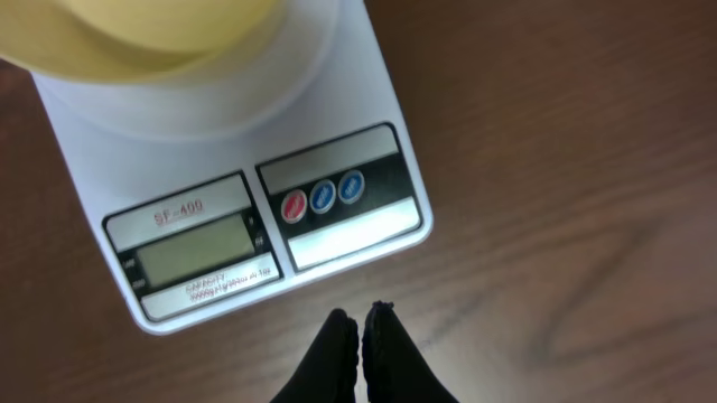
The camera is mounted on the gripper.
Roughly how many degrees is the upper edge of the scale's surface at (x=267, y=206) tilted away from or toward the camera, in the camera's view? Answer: Toward by 8°.
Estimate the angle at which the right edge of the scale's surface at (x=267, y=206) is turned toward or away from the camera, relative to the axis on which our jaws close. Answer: Away by 7°.
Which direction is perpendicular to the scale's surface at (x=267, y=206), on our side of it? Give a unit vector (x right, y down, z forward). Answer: [0.11, 0.12, -0.99]
